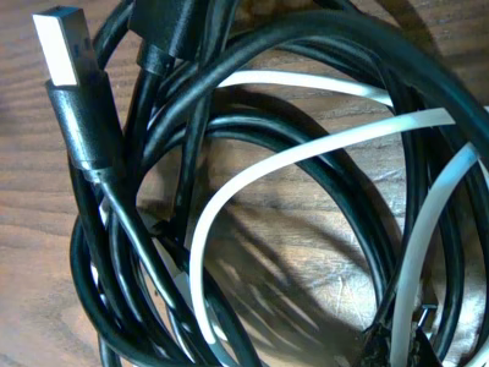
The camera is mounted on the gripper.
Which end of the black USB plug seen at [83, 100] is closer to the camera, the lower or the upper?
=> Upper.
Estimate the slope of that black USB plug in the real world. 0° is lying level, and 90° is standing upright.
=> 7°.
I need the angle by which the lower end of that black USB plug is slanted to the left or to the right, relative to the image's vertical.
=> 16° right.
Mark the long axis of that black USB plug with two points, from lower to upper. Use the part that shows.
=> [106, 181] and [55, 6]
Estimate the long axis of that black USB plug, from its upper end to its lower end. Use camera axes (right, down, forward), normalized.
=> (0.08, 0.92, 0.39)
